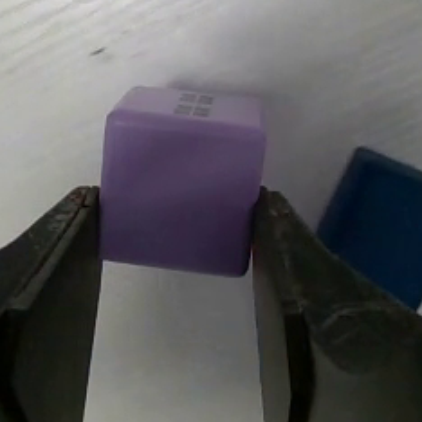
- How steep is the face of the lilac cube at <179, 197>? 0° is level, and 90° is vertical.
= 1 degree
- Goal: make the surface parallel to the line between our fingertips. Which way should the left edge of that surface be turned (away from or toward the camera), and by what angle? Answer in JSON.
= {"turn": "toward", "degrees": 3}
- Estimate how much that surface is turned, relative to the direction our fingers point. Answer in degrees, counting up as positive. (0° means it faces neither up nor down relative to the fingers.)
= 37
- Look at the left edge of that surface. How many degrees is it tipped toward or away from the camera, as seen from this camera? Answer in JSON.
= {"direction": "away", "degrees": 6}
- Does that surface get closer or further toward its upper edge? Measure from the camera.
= closer
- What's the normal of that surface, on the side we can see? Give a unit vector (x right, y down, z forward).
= (-0.06, 0.35, -0.93)
